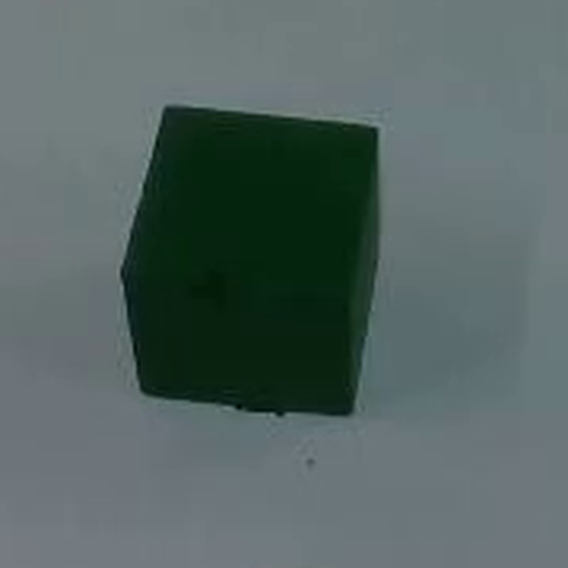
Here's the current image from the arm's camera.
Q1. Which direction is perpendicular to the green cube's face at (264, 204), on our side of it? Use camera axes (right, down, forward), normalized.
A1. [-0.03, -0.58, -0.82]

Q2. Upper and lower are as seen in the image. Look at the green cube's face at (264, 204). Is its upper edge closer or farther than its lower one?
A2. Farther.

